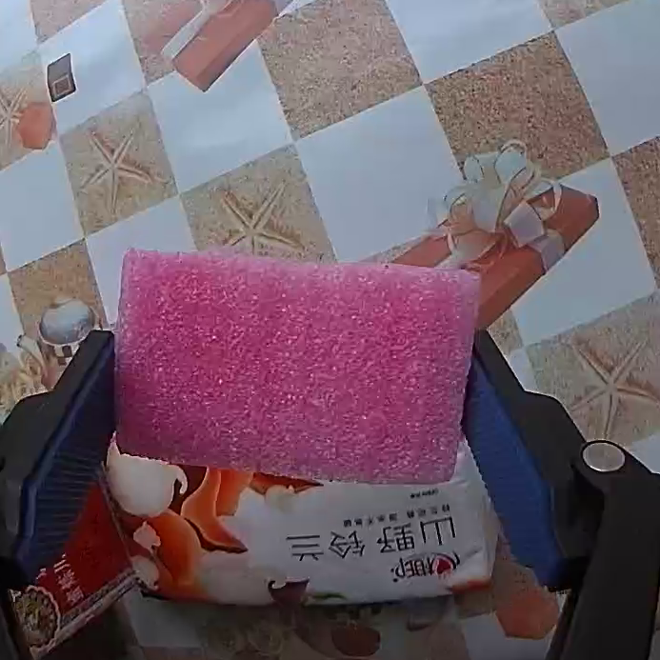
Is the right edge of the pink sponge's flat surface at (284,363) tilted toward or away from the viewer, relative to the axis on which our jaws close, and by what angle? 5° toward the viewer
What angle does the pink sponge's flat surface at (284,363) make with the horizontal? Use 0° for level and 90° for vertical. 14°
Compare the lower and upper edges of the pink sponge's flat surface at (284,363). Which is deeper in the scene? the lower edge
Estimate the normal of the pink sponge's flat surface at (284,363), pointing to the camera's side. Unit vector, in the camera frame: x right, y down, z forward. (-0.02, 0.08, -1.00)
